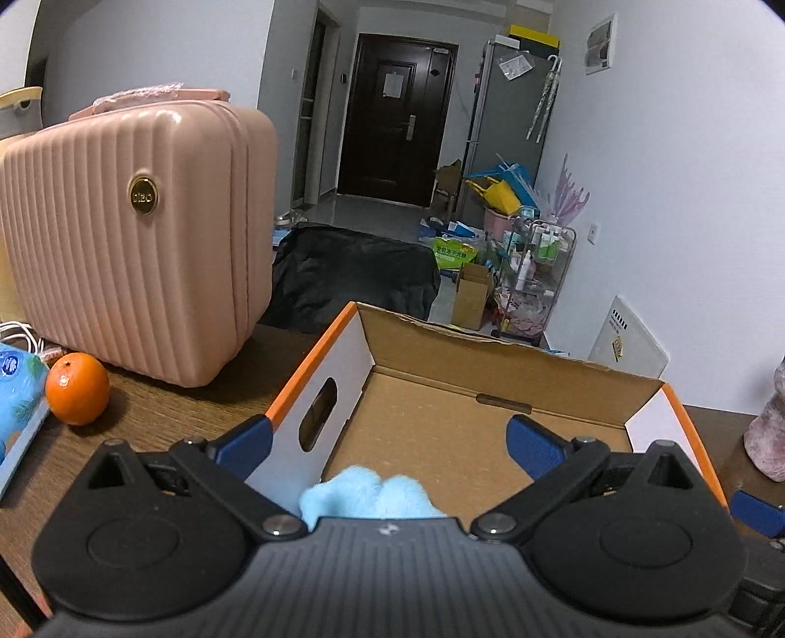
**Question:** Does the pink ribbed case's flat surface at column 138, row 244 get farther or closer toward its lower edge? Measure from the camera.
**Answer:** farther

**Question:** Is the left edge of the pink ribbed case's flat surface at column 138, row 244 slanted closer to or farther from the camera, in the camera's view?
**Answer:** farther from the camera

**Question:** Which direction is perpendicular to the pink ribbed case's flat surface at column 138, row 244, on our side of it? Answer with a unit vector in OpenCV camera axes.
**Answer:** (-0.08, 0.49, -0.87)

